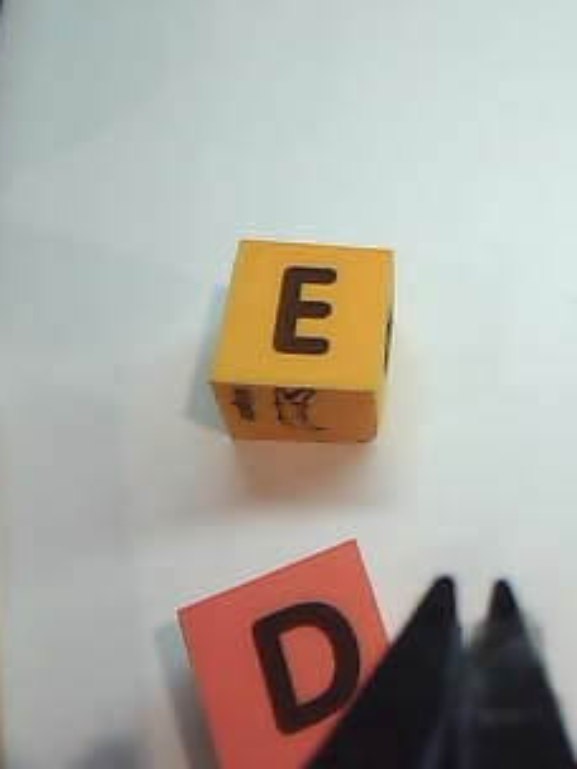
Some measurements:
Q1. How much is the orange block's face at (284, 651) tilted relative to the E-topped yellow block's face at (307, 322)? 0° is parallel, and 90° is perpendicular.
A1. 0°.

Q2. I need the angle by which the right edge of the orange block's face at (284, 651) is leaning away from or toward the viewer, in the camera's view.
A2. 6° toward.

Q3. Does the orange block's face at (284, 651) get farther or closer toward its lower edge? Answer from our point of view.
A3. Closer.

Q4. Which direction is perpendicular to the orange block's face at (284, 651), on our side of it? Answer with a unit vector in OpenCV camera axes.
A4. (-0.10, -0.38, -0.92)

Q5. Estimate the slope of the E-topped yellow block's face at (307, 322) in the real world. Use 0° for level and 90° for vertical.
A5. 1°.

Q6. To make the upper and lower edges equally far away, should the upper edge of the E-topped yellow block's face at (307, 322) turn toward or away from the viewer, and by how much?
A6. Turn it 26° toward the viewer.

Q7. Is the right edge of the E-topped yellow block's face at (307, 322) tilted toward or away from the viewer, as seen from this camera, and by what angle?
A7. 6° toward.

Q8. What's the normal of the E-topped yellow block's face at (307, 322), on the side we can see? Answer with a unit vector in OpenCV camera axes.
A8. (-0.10, -0.38, -0.92)

